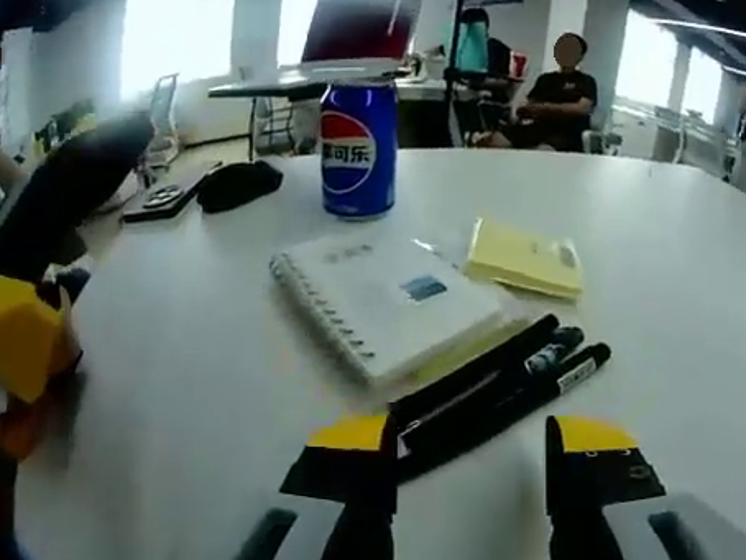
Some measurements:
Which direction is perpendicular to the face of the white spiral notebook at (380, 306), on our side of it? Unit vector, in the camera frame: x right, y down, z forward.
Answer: [-0.02, -0.81, -0.58]
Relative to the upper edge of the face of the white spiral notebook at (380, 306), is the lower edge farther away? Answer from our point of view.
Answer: No.
